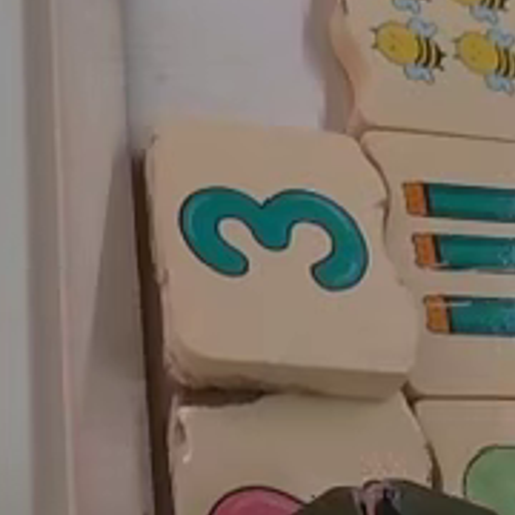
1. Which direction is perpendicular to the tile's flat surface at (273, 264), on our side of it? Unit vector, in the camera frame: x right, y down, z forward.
[0.25, -0.57, -0.78]
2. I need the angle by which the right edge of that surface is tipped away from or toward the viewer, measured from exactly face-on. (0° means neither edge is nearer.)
away by 19 degrees
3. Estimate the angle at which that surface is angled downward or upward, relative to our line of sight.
up by 36 degrees
